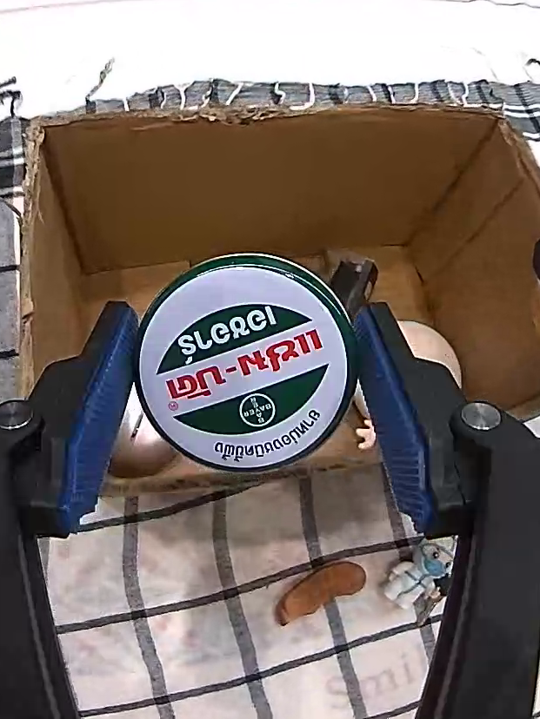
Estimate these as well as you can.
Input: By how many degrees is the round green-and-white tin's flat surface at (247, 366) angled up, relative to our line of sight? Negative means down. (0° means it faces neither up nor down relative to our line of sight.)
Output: -11
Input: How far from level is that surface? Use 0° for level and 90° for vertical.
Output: 29 degrees
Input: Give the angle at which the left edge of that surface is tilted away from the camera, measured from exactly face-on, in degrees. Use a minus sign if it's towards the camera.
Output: 5
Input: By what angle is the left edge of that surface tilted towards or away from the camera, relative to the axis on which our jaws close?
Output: 6 degrees away
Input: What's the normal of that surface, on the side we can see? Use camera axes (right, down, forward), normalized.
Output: (-0.04, 0.17, -0.98)
